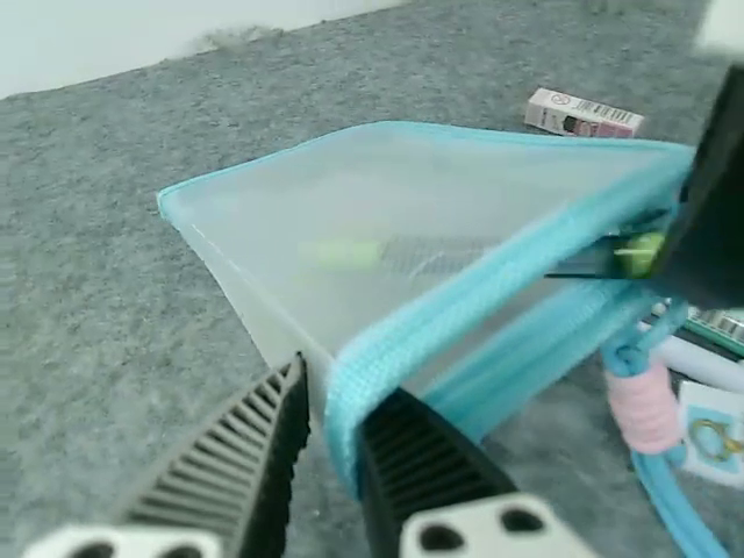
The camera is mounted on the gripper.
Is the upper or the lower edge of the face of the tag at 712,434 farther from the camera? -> upper
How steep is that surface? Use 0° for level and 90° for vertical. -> 5 degrees
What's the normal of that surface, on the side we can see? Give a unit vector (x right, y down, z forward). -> x=-0.08, y=-0.59, z=-0.80
